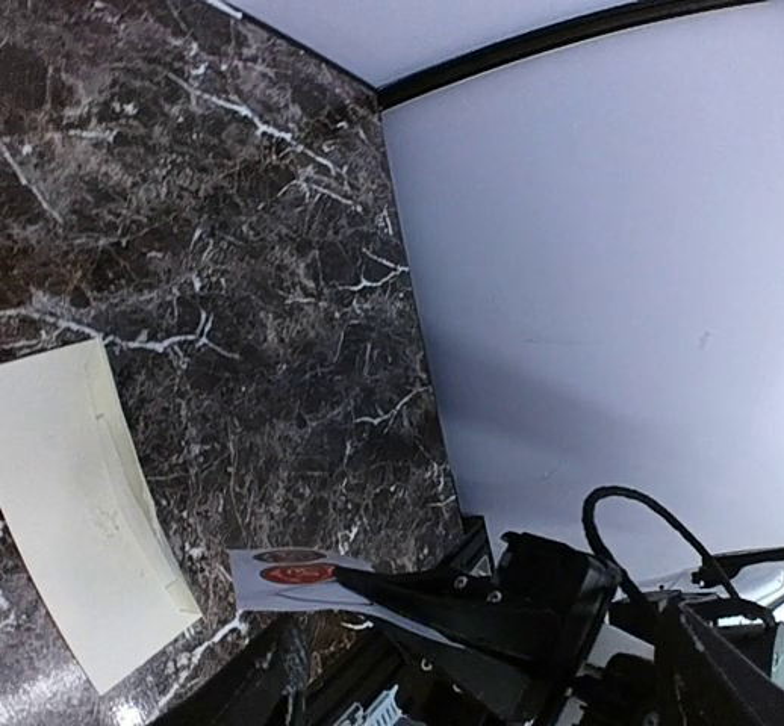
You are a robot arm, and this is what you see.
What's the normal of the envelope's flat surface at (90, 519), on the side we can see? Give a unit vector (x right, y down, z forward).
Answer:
(0.83, -0.17, -0.53)
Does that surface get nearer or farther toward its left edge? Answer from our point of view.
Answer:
nearer
